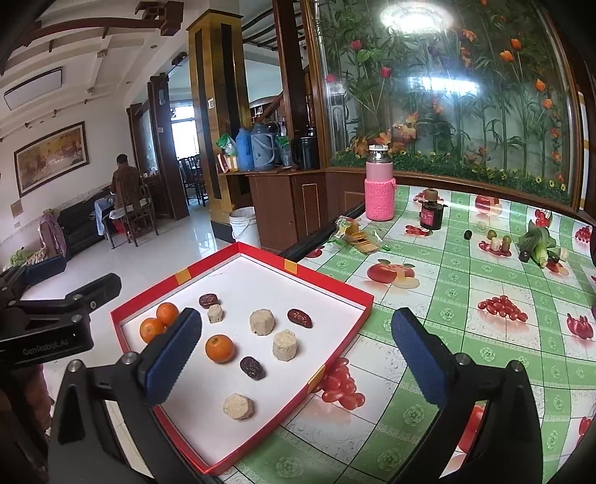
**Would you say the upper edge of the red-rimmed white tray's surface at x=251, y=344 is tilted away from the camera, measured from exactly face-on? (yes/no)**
yes

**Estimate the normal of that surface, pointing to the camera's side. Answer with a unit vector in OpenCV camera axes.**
x=-0.05, y=-0.88, z=-0.47

